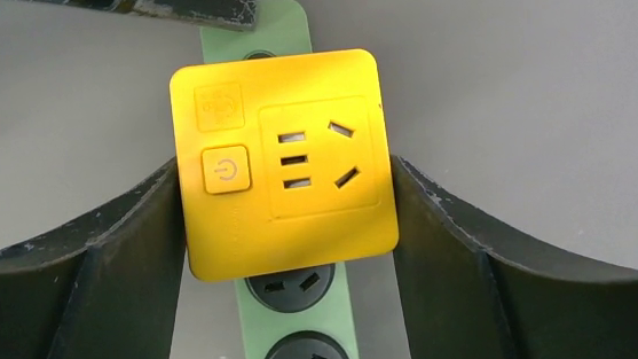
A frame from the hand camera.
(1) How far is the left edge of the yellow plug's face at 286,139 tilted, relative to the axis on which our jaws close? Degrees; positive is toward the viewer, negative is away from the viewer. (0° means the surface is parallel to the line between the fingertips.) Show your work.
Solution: Normal (right, down, forward): [0.13, 0.08, -0.99]
Line between the fingertips: [1.00, 0.00, 0.05]
Result: 4
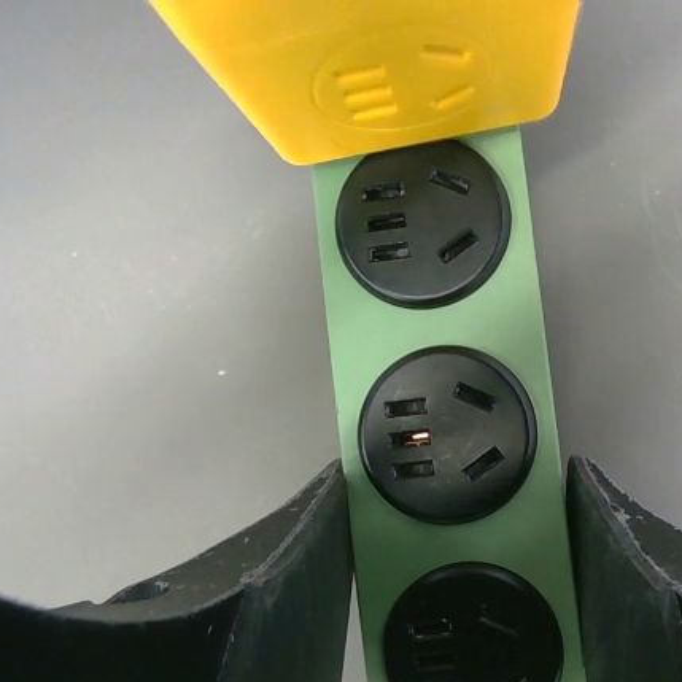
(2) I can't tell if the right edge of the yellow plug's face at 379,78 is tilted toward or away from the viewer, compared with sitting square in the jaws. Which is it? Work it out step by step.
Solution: Normal (right, down, forward): [0.15, 0.97, -0.19]
Line between the fingertips: [0.98, 0.00, -0.21]
Result: away from the viewer
